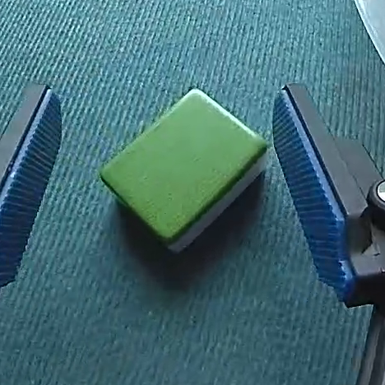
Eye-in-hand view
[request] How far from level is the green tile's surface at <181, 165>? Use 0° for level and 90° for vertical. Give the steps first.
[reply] Normal (right, down, forward): [-0.08, -0.26, -0.96]
Up: [-0.10, -0.33, -0.94]
Result: 4 degrees
